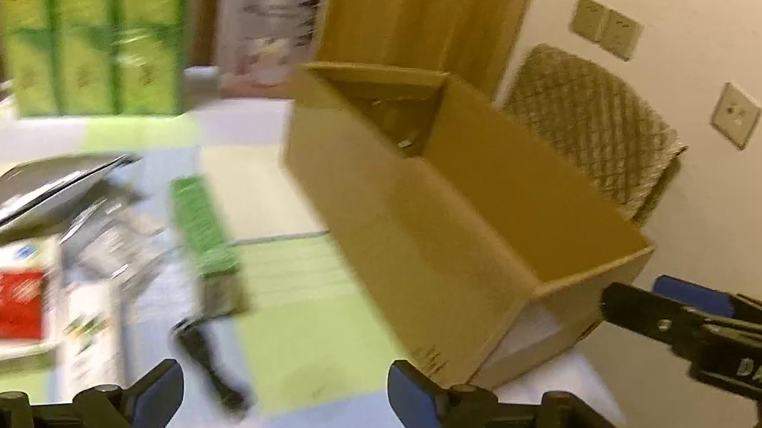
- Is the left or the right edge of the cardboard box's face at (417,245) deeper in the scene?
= The left edge
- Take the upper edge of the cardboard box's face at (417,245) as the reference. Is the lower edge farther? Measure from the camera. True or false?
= True
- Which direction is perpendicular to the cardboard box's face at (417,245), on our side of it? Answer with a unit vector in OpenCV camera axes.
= x=-0.83, y=0.13, z=-0.55
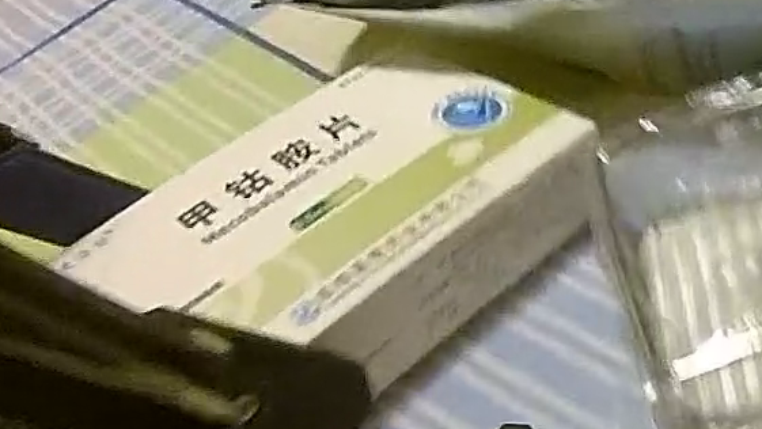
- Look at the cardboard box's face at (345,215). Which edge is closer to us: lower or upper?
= The lower edge
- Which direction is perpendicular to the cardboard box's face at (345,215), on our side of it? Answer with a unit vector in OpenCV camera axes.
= x=-0.14, y=-0.78, z=-0.61
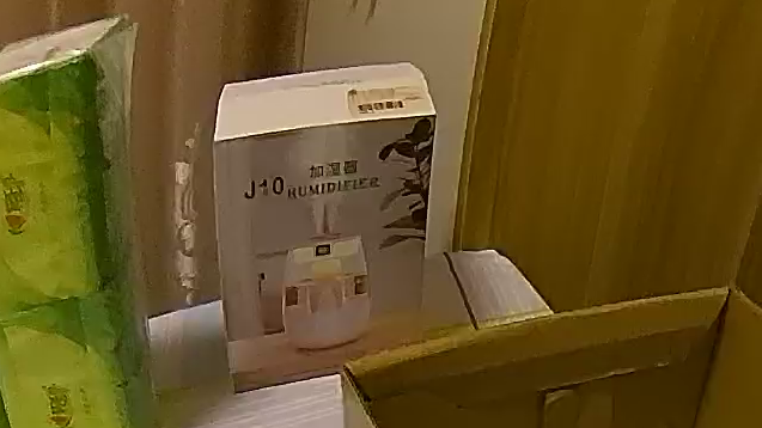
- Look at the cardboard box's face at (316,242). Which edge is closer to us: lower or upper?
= The upper edge
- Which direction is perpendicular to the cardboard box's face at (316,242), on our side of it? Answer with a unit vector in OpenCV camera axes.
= x=0.13, y=0.38, z=-0.92
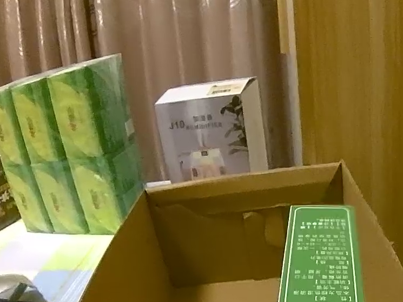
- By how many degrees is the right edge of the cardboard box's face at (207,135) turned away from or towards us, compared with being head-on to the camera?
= 18° towards us
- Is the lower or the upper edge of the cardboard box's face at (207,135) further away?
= The lower edge
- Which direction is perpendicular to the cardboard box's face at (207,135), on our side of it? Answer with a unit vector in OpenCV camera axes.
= x=-0.30, y=0.32, z=-0.90
